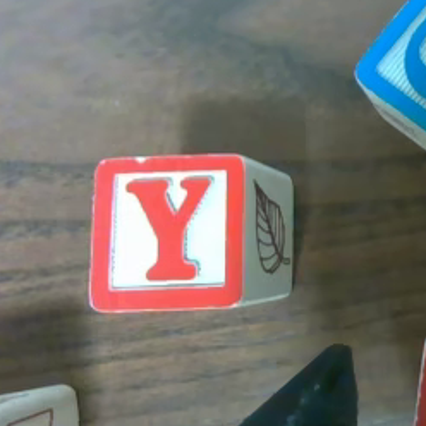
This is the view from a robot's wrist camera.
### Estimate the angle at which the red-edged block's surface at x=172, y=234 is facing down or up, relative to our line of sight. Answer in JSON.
{"direction": "up", "degrees": 3}

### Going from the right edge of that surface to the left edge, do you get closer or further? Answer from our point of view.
further

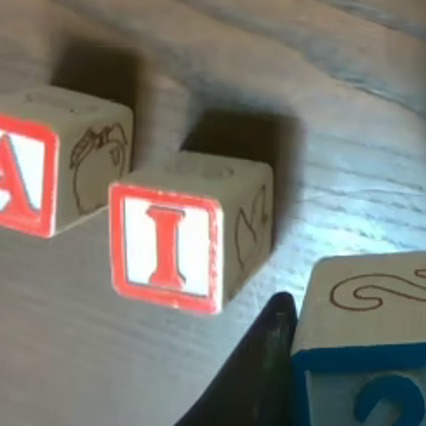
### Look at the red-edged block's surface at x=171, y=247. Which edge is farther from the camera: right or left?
the left edge

